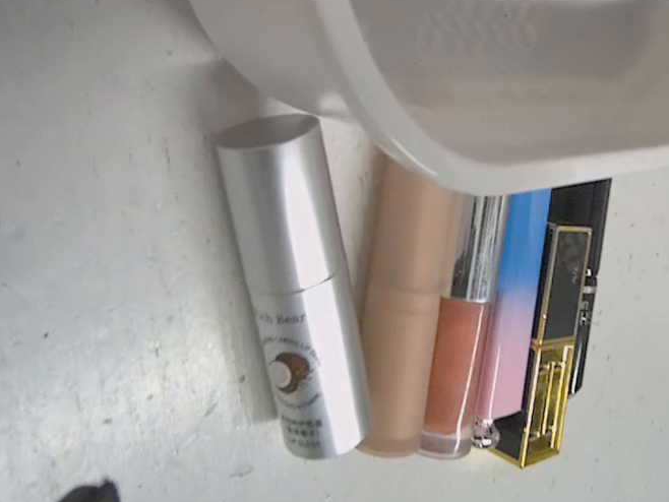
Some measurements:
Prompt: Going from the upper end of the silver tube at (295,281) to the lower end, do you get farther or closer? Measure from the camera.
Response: Farther

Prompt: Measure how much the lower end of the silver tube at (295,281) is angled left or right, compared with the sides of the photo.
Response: 12 degrees right

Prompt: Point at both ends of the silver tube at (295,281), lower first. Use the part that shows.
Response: (331,458) and (262,119)

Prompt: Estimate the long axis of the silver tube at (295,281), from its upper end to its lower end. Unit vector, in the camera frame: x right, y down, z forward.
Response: [0.19, 0.90, 0.39]

